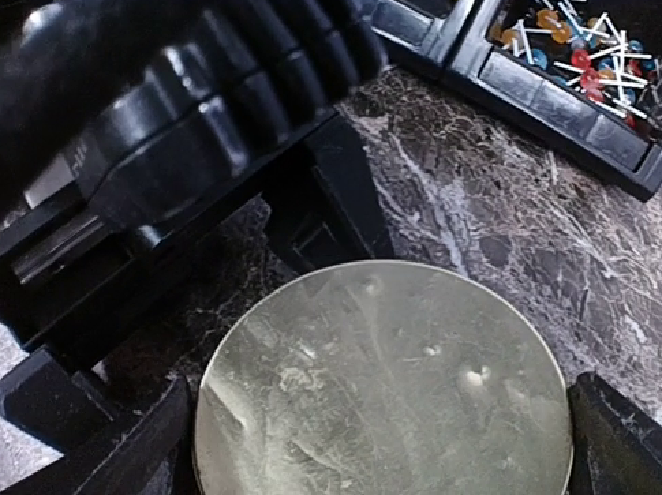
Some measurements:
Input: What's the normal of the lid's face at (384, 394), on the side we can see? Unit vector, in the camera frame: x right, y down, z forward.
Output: (-0.05, -0.43, -0.90)
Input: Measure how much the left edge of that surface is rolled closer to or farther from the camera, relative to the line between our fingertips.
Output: 3° closer
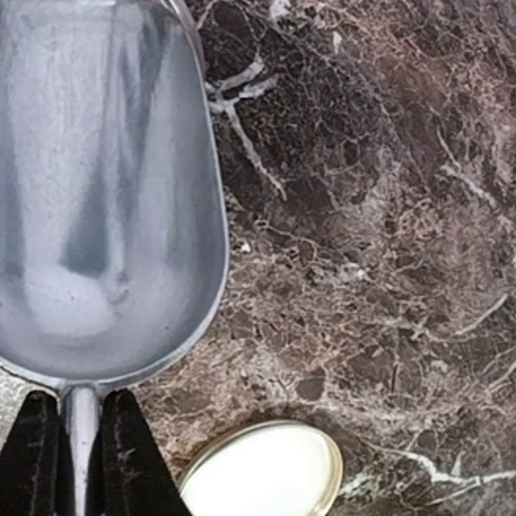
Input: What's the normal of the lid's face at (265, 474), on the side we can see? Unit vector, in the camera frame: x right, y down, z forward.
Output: (0.38, 0.25, -0.89)
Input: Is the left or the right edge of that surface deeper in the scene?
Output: right
